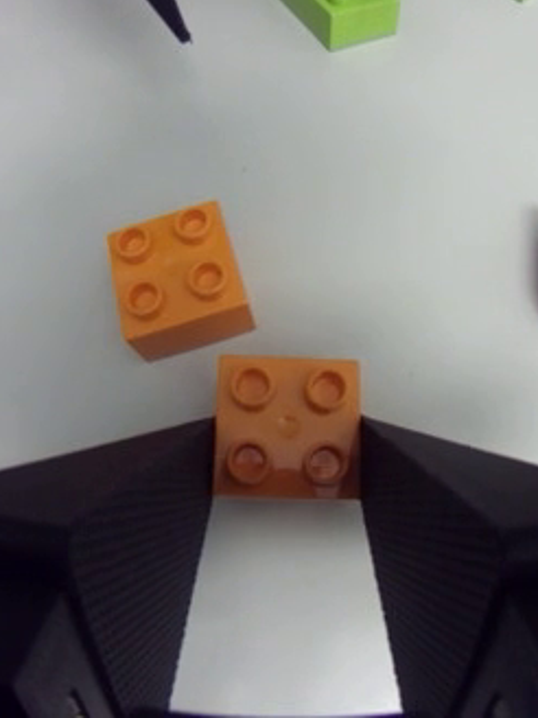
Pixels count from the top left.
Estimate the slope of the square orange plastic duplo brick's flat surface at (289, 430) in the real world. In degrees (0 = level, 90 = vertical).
3 deg.
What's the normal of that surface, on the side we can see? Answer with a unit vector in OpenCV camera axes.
x=-0.03, y=-0.23, z=-0.97
